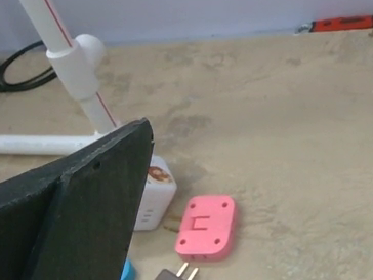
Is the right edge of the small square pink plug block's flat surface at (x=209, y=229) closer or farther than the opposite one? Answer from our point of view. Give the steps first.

Normal (right, down, forward): (-0.33, -0.64, -0.69)
Result: Closer.

